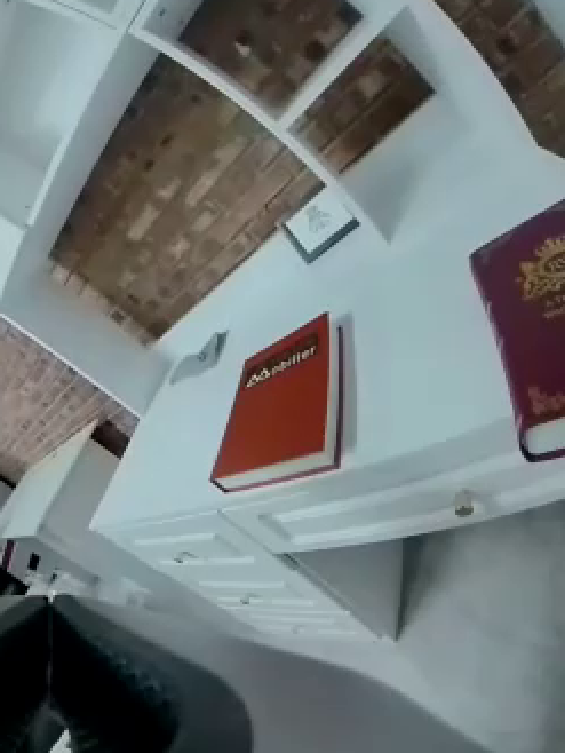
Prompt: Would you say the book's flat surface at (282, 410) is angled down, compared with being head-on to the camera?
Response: No.

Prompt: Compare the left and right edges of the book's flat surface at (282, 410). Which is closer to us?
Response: The right edge.

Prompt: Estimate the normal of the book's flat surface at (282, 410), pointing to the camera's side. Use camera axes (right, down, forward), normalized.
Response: [-0.60, -0.62, -0.51]

